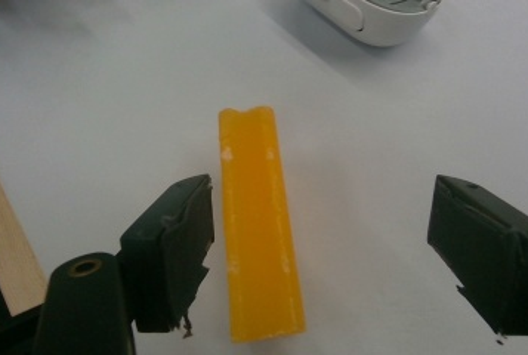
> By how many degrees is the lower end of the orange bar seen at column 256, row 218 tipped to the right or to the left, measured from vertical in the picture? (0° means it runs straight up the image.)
to the right by 5 degrees
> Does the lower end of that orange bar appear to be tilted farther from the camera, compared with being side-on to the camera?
no
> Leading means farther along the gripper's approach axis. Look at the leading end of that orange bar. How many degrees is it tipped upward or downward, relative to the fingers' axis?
upward by 51 degrees
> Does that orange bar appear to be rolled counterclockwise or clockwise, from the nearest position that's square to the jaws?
counterclockwise
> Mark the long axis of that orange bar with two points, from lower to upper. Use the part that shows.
column 266, row 339 and column 247, row 107
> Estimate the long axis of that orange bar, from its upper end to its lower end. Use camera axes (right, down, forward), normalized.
(0.09, 0.93, -0.36)
